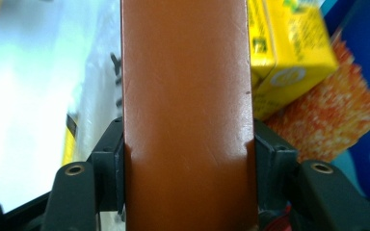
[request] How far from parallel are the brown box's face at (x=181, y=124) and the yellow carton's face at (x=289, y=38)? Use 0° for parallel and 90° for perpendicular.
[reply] 17°.
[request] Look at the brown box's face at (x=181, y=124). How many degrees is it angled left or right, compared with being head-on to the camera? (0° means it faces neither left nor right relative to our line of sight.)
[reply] 3° right.
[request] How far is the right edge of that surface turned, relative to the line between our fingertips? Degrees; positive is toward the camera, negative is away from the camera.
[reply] 1
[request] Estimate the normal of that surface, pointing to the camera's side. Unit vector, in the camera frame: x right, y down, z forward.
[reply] [0.08, -0.02, -1.00]
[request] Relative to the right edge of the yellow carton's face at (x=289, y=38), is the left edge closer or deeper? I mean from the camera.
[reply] Closer.
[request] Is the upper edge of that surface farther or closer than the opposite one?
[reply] Farther.
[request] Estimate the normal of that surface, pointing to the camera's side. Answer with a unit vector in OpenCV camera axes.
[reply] [0.10, -0.31, -0.94]
